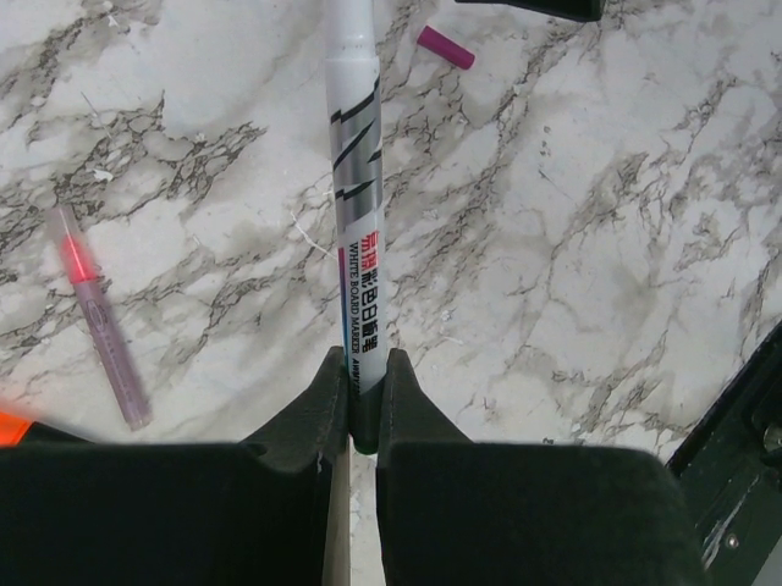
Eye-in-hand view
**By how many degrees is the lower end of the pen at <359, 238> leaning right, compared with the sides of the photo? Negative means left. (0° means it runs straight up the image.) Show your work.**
Ends: lower <368, 452>; upper <350, 0>
Result: 2

